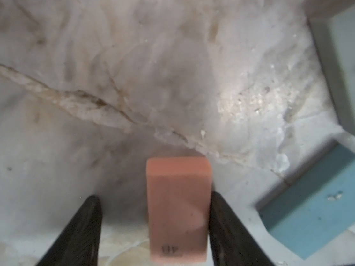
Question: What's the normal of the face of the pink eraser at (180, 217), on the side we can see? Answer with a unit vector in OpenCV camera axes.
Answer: [0.12, 0.47, -0.88]

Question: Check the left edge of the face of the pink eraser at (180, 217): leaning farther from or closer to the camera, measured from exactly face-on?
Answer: closer

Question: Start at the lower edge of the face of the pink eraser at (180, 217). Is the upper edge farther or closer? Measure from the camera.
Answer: closer

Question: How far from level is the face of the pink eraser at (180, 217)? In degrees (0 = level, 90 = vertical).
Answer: 4°

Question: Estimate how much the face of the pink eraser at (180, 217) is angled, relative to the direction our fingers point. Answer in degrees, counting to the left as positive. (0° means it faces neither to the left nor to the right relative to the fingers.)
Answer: -2

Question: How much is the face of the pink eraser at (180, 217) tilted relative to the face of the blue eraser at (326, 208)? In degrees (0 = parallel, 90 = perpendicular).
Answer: 3°

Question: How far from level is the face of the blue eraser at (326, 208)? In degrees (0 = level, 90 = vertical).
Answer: 2°

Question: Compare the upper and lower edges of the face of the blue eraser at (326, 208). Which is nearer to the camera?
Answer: upper

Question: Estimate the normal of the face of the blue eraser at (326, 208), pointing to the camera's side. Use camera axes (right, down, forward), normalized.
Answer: [0.08, 0.49, -0.87]

